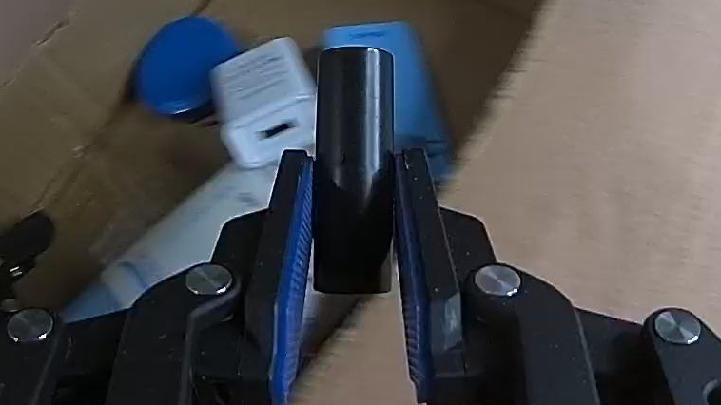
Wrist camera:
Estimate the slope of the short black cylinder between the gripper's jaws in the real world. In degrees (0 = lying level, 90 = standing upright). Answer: 20°
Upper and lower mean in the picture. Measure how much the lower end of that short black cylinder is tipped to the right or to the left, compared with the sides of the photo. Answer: 5° left
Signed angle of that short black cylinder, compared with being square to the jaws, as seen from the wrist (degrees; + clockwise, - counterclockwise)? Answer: 5
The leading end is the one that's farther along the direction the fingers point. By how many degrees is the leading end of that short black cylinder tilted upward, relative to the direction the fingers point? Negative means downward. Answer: 61
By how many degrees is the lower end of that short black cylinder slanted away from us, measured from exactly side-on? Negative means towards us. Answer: 1
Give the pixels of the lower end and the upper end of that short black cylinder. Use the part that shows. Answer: x=343, y=294 and x=364, y=47
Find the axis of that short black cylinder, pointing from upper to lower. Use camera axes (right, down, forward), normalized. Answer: (-0.08, 0.99, 0.07)
